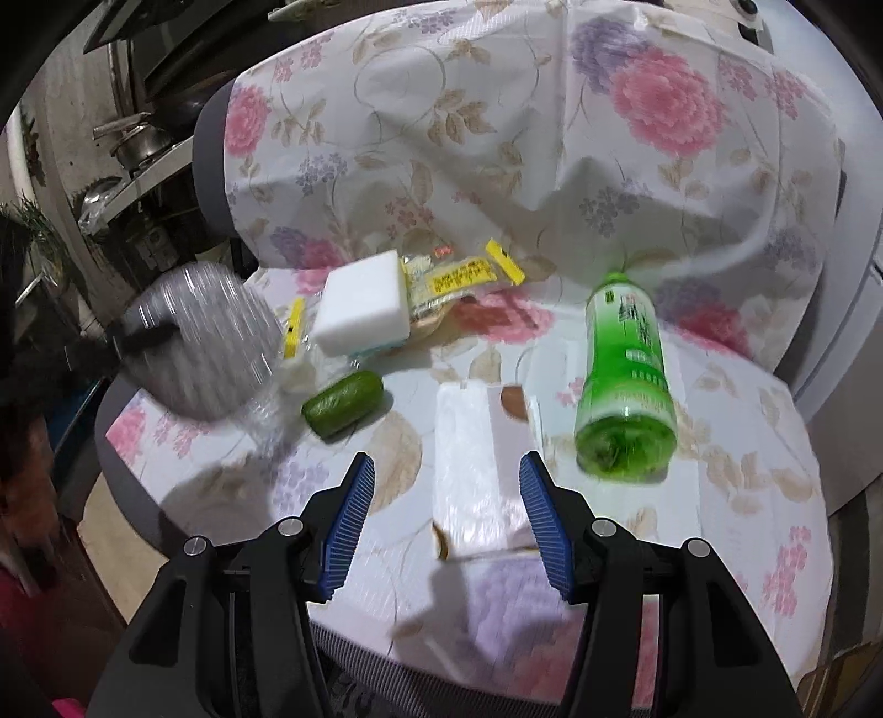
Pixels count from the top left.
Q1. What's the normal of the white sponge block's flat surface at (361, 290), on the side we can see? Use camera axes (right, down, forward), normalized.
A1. (-0.20, -0.69, -0.70)

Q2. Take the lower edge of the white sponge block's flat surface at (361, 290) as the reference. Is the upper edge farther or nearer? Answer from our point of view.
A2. Farther.

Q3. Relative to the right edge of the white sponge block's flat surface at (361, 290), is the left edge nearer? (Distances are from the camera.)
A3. No.

